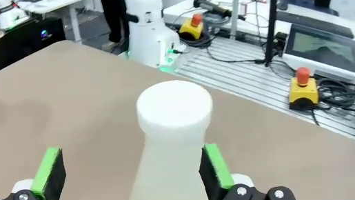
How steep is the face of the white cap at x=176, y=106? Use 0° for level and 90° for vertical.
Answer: 1 degree
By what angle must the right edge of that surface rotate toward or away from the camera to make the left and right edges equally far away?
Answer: turn it 3 degrees away from the camera
